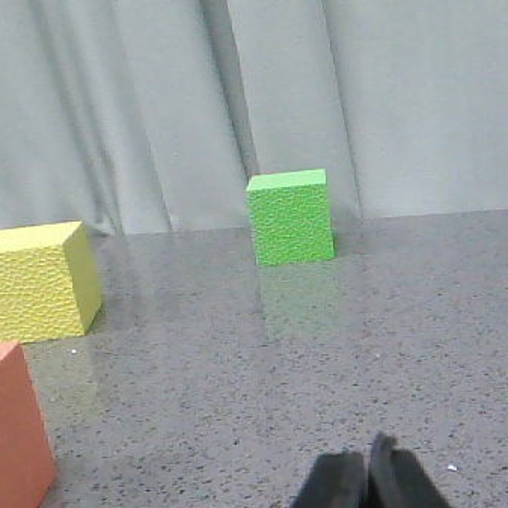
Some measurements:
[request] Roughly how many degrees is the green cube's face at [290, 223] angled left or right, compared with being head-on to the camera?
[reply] 1° left
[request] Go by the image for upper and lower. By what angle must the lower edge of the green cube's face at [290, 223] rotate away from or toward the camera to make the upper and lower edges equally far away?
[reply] turn it 15° toward the camera
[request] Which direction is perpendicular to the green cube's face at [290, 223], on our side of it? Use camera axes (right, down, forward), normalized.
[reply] (-0.06, 0.30, -0.95)
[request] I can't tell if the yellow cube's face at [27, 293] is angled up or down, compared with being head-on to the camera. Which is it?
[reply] down
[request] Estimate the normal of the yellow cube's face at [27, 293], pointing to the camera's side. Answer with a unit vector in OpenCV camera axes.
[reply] (0.02, 0.28, -0.96)
